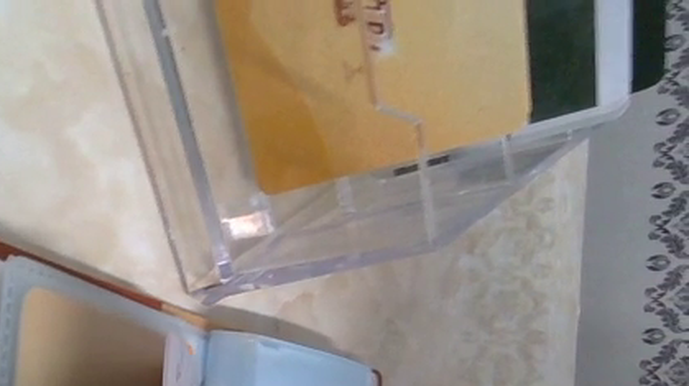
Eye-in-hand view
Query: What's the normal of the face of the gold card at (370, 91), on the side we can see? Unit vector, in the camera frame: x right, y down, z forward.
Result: [-0.07, 0.17, -0.98]
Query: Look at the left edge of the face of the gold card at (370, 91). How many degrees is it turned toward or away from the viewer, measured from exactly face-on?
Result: away by 2°
